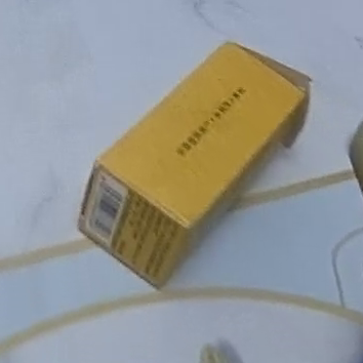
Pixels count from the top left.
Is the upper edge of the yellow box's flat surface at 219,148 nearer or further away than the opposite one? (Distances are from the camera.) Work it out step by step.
Normal (right, down, forward): (0.29, -0.58, -0.76)
Result: further away

